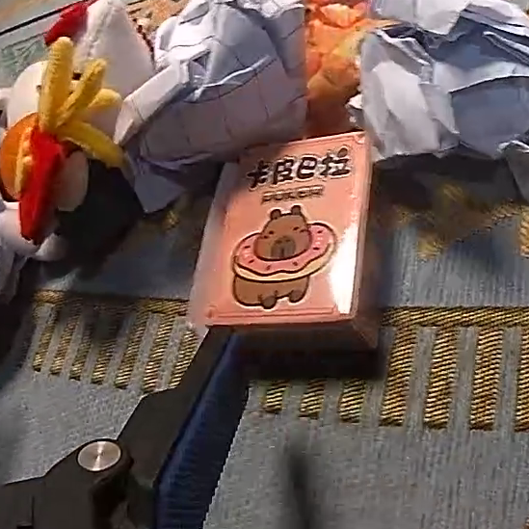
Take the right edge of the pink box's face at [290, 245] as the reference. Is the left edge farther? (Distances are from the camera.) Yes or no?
yes
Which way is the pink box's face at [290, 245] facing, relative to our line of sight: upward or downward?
upward
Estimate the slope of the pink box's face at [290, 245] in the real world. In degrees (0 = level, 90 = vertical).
0 degrees
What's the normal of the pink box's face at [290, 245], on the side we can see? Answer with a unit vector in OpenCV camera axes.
(-0.45, -0.44, -0.78)
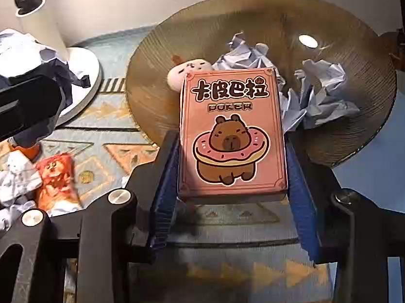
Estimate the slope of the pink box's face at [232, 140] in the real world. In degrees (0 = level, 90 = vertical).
15 degrees
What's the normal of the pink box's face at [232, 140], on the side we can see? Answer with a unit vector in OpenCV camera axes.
(-0.13, -0.32, -0.94)
